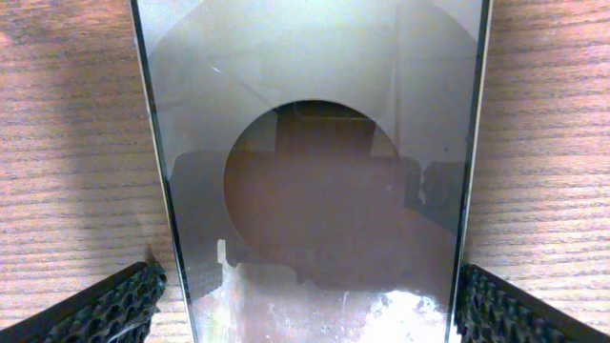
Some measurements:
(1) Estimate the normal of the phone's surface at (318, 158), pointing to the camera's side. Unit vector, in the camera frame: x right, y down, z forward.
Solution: x=-0.02, y=0.28, z=-0.96
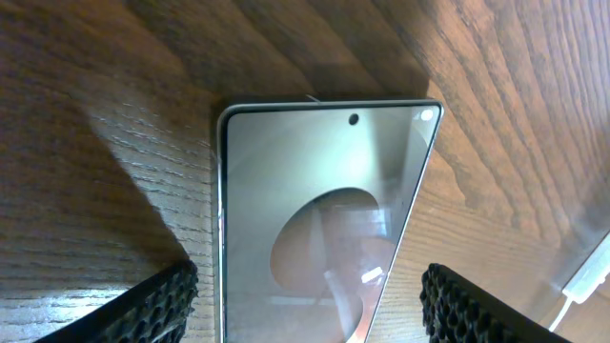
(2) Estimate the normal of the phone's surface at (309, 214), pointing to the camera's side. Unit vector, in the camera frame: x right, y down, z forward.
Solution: x=0.45, y=0.46, z=-0.76
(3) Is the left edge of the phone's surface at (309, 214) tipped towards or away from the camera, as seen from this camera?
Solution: Towards the camera
